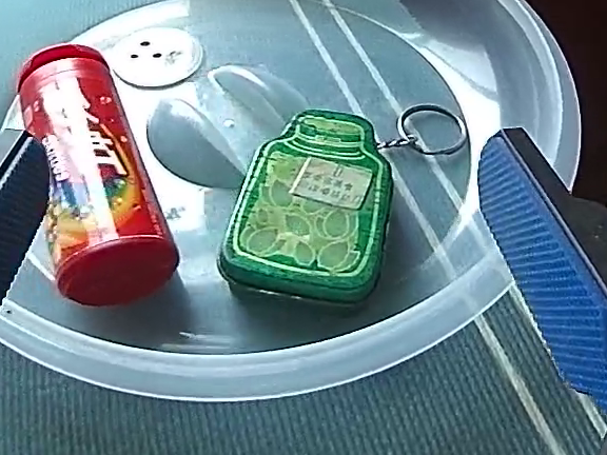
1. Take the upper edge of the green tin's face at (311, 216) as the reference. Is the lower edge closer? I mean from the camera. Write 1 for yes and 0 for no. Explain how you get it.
Normal (right, down, forward): [0.03, -0.57, -0.82]
Result: 1
